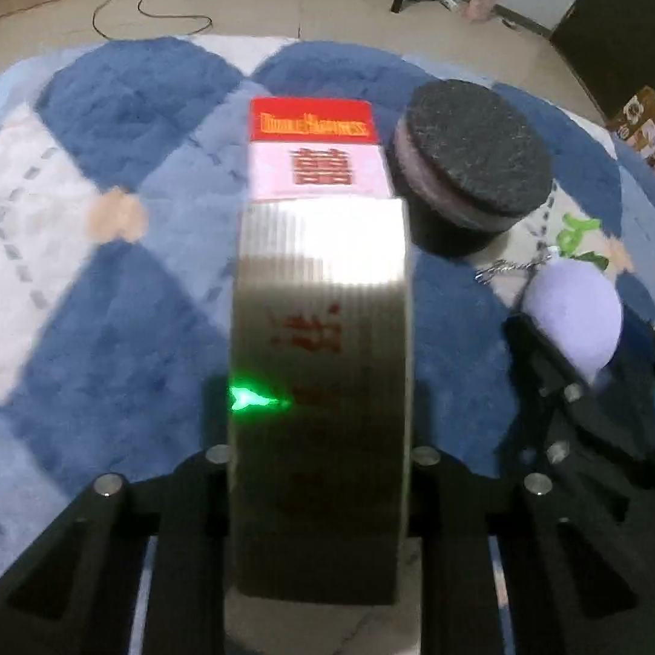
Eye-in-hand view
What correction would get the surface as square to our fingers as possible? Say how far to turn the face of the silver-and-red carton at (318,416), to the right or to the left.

turn it 4° to the right

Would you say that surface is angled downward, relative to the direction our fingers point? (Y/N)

N

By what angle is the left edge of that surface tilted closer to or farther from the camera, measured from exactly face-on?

3° farther from the camera

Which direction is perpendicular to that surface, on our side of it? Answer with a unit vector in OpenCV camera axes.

x=-0.03, y=-0.10, z=-0.99

